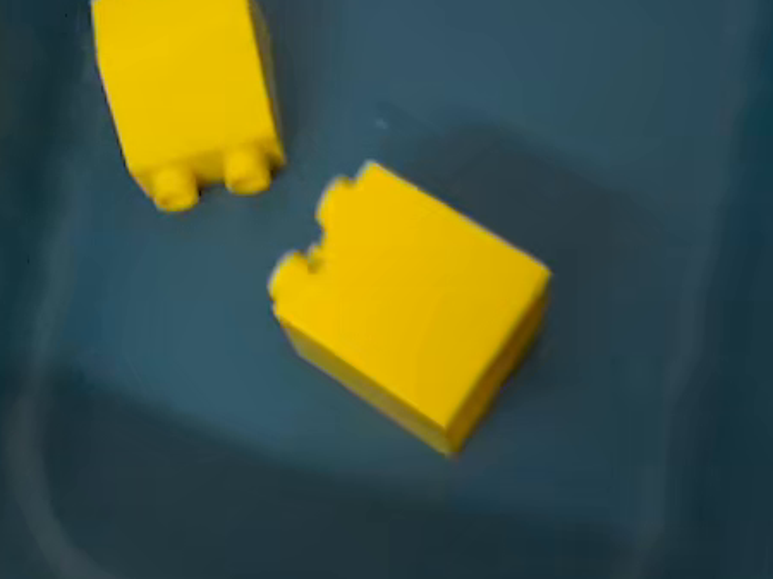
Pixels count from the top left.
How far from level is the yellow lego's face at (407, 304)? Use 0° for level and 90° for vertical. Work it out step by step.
Normal (right, down, forward): (-0.11, -0.26, -0.96)
Up: (-0.09, -0.27, -0.96)
Result: 1°

